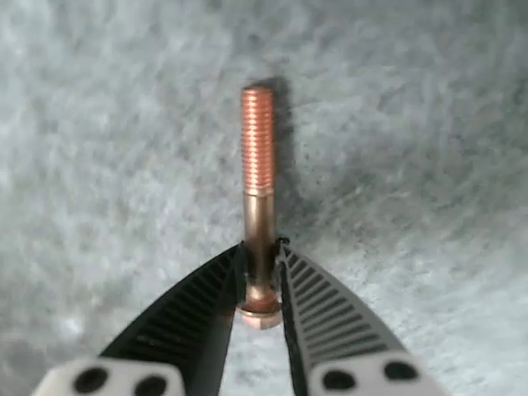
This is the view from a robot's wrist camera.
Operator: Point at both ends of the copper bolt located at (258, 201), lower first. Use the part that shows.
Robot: (260, 316) and (257, 86)
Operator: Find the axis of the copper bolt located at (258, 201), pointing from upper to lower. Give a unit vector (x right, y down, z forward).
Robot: x=0.01, y=0.94, z=0.35
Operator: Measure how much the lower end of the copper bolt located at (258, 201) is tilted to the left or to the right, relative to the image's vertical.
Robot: 1 degree to the right
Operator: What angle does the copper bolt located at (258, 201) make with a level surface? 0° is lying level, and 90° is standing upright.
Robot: 11 degrees
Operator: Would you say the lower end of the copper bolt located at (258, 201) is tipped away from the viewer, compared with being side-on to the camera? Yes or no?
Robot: yes
